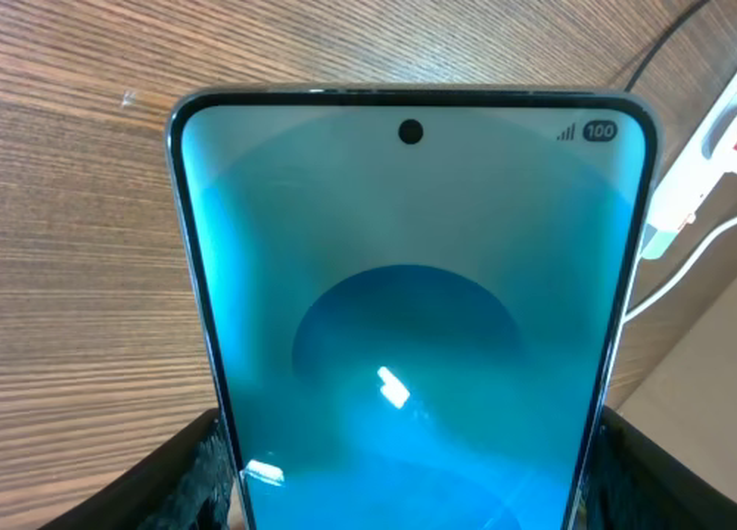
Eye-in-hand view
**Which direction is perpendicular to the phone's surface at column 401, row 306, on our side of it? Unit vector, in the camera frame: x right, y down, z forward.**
x=-0.10, y=0.40, z=-0.91

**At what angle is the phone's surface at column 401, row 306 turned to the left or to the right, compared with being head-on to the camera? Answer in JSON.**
{"direction": "left", "degrees": 3}

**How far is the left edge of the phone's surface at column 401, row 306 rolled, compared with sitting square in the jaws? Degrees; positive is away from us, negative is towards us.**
1

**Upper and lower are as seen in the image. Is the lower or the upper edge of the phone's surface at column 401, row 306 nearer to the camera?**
The upper edge.

